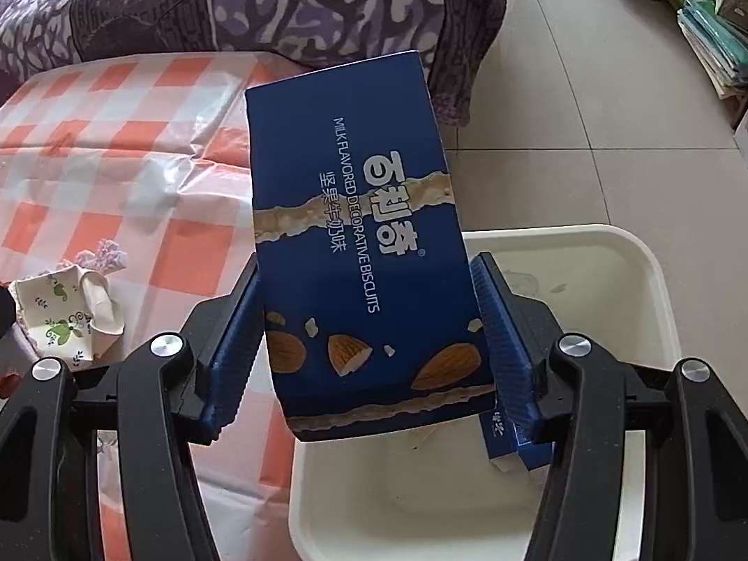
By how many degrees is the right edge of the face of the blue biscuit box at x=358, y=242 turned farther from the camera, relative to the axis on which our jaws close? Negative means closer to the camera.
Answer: -5
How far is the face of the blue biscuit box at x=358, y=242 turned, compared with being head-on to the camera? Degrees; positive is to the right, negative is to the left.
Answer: -7
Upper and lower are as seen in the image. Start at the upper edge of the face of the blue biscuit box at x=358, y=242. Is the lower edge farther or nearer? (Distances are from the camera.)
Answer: nearer
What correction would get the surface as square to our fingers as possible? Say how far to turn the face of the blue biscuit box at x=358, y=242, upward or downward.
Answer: turn it down by 36°
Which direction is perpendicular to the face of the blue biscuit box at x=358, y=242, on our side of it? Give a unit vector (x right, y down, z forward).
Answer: [-0.08, -0.08, -0.99]
